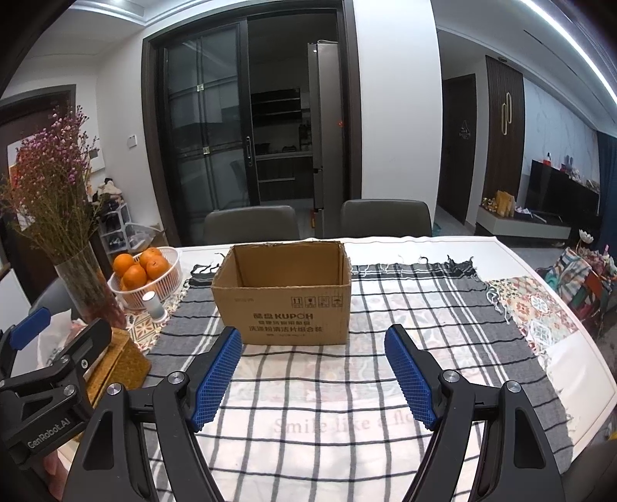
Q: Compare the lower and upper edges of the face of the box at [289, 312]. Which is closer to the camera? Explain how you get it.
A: Normal (right, down, forward): (-0.03, 0.51, -0.86)
Result: The upper edge
